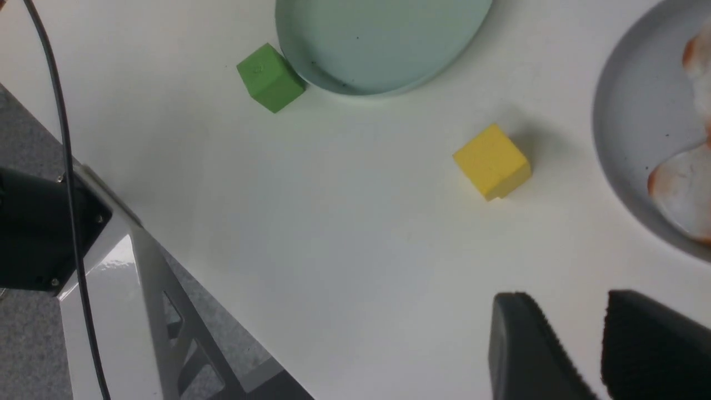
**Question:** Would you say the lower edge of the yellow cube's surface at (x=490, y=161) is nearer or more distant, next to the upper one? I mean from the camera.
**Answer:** nearer

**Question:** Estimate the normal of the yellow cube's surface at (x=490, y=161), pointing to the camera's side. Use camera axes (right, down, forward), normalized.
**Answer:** x=-0.40, y=-0.19, z=-0.90

